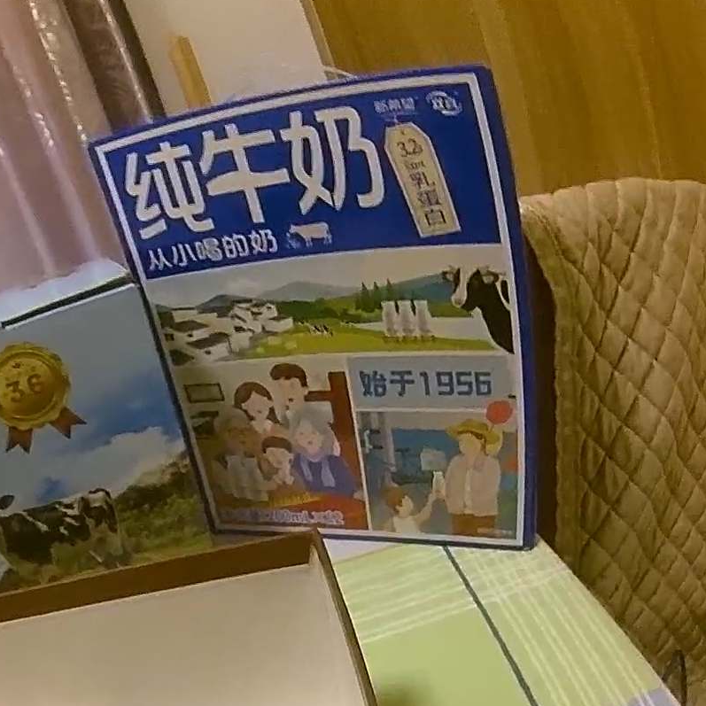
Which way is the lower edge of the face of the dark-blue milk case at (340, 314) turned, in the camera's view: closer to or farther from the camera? Farther.
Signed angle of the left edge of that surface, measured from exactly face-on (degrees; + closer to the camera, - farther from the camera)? -12
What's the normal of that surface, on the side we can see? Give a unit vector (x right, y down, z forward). [-0.19, 0.35, -0.92]
